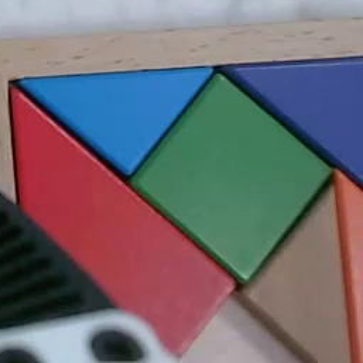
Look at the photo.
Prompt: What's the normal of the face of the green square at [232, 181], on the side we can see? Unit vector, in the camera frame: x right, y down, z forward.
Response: (0.39, 0.08, -0.92)

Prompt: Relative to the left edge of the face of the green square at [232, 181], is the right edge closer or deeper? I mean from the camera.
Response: deeper

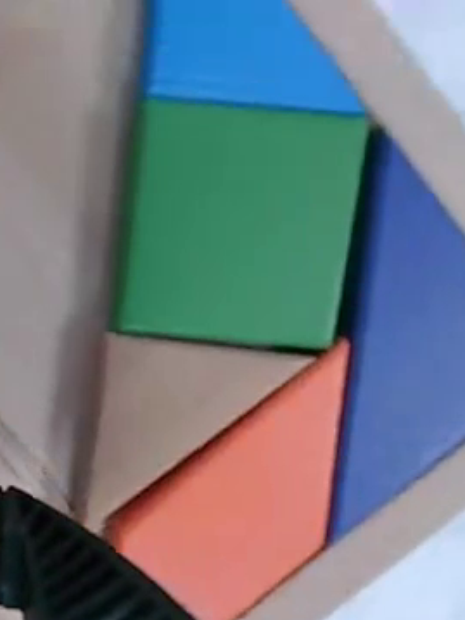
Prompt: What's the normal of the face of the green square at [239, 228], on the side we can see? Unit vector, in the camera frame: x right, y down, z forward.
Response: (0.26, 0.00, -0.96)

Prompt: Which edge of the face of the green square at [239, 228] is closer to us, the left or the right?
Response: the left edge

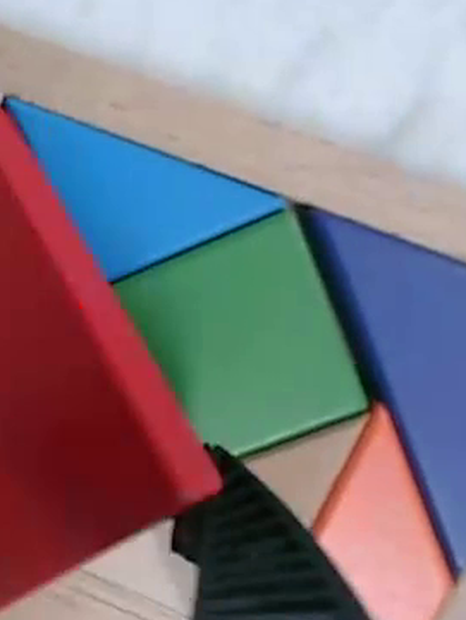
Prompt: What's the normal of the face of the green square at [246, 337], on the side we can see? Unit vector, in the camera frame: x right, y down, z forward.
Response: (0.20, 0.19, -0.96)

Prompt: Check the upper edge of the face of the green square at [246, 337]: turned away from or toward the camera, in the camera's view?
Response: toward the camera

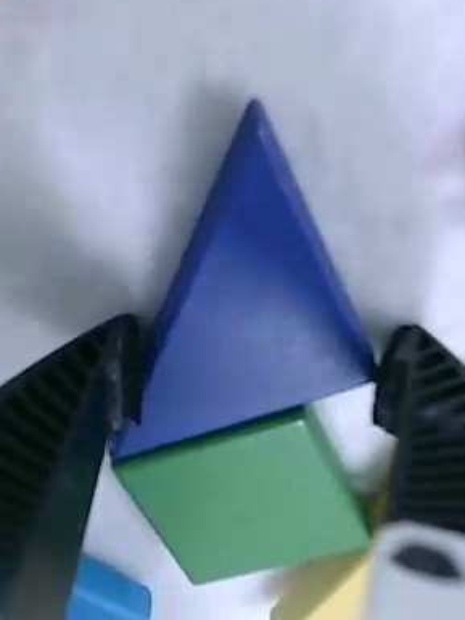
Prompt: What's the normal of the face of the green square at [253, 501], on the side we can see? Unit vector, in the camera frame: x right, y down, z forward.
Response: (0.03, 0.60, -0.80)

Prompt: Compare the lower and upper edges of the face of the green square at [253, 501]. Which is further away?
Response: the lower edge

